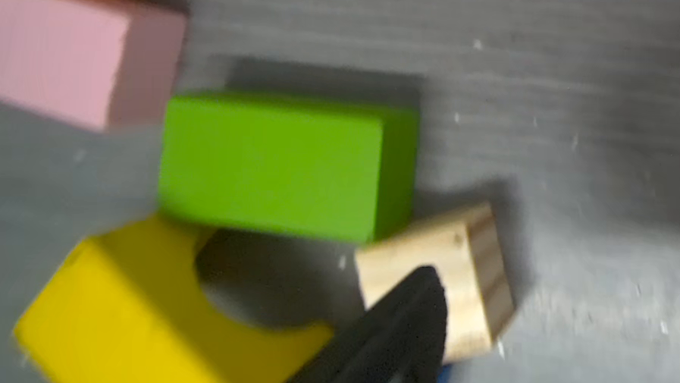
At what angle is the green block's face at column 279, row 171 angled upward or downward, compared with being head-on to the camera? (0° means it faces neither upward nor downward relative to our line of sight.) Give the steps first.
Normal (right, down, forward): (-0.61, 0.23, -0.76)
Result: 15 degrees down
